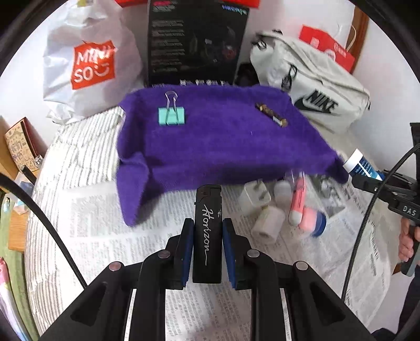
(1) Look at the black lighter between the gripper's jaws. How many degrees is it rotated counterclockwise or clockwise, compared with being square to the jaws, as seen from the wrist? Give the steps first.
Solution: Ends: upper column 208, row 184; lower column 207, row 283
Axis, lower to upper (right, down, forward): x=0.00, y=-0.84, z=0.54
Fingers: x=-0.03, y=-0.19, z=0.98
Result: 1 degree CW
